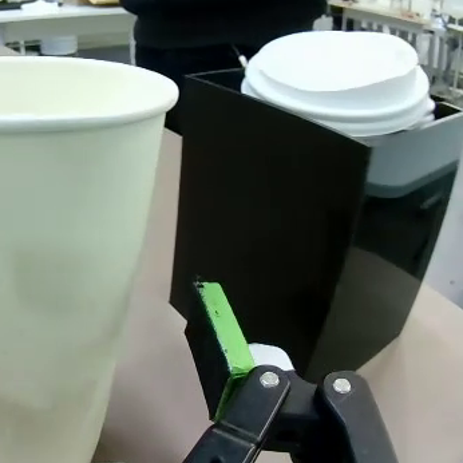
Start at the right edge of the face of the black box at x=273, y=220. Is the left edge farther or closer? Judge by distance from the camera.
farther
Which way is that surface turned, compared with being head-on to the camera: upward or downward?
down
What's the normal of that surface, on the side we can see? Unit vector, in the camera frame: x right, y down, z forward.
x=-0.74, y=0.27, z=-0.62
